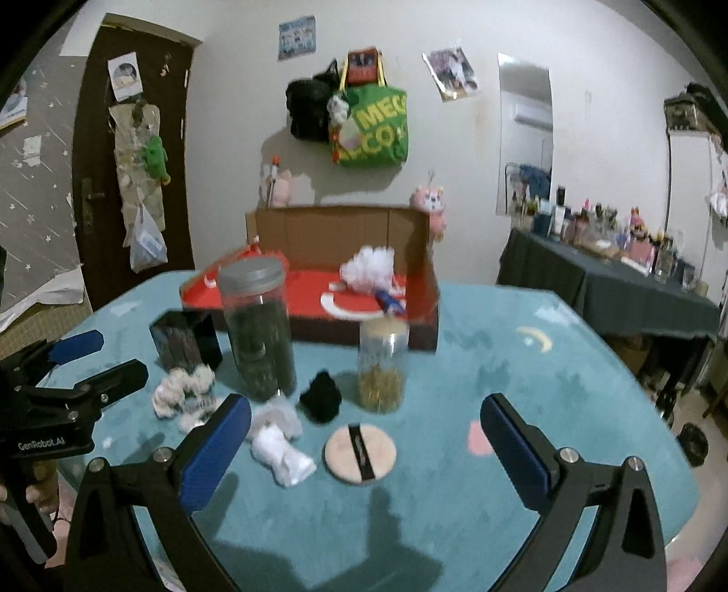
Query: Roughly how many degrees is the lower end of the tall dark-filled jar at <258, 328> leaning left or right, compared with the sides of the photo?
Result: 9° right.
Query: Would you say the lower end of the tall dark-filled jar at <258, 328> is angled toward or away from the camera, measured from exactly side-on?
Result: Away from the camera.
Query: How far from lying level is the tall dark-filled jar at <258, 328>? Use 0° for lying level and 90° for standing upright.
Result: 89°.
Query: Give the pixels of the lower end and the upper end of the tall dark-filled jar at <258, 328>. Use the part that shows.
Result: <272, 400> and <248, 256>
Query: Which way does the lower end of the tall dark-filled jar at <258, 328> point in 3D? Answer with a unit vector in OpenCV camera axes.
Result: (-0.03, 0.92, 0.39)
